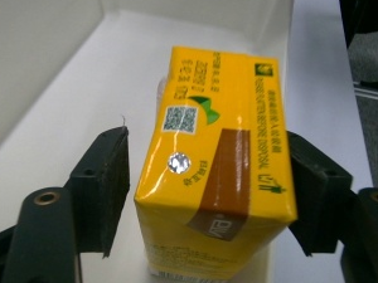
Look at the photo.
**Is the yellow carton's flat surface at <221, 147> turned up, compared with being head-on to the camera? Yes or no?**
yes

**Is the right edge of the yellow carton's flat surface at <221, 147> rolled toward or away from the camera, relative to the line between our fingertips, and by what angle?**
3° away from the camera

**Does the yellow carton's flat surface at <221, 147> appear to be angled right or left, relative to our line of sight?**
right

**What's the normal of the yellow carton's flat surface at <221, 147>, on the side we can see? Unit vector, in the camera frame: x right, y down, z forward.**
(0.12, -0.47, -0.87)

